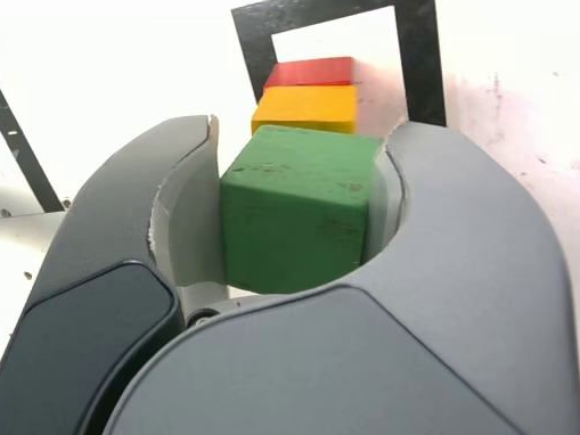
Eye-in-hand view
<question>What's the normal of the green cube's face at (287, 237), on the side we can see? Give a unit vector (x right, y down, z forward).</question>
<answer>[-0.20, 0.47, -0.86]</answer>
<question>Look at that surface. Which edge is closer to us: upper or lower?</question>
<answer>Upper.</answer>
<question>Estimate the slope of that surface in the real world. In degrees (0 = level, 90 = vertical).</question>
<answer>7 degrees.</answer>
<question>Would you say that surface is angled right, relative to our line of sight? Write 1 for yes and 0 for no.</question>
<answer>0</answer>
